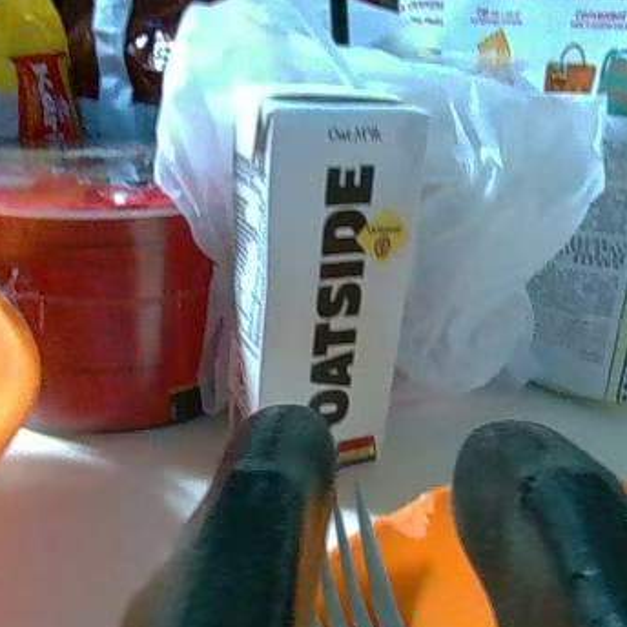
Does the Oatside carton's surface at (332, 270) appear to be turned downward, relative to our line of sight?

yes

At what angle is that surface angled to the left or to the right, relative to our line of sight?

right by 22°

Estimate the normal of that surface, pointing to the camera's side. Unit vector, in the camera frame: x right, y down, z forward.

(0.33, 0.41, -0.85)

